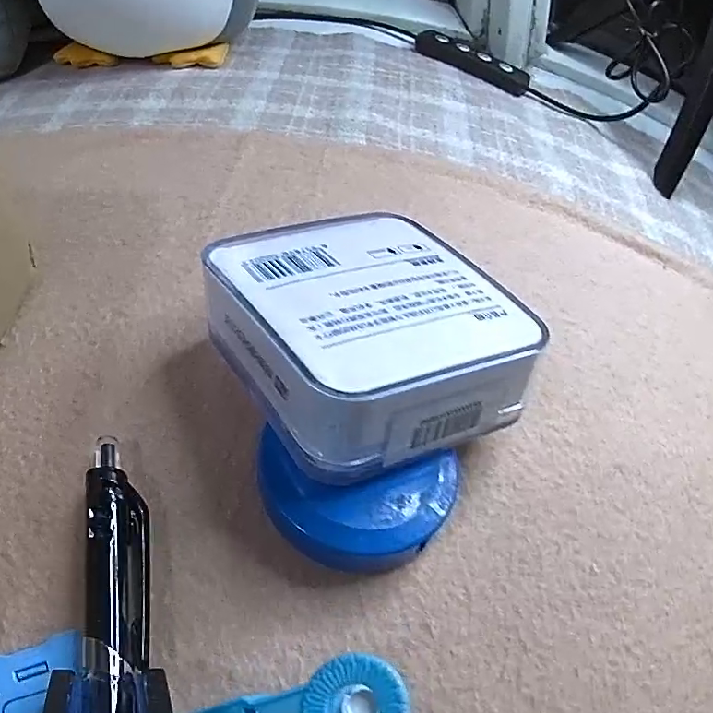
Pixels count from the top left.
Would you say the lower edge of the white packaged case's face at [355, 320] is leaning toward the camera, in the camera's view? yep
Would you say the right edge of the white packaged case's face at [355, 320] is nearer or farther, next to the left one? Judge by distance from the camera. farther
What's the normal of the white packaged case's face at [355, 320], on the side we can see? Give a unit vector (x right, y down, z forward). x=0.12, y=-0.77, z=-0.62
